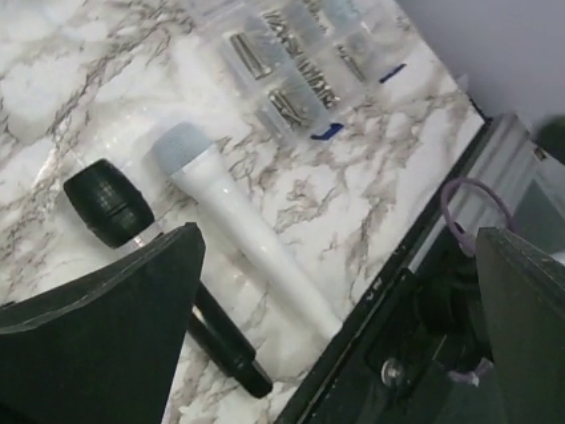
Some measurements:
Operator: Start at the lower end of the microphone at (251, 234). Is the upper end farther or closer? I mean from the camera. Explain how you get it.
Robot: Ends: upper (165, 132); lower (335, 333)
Axis, lower to upper (right, down, forward): [-0.60, -0.75, -0.30]
Result: closer
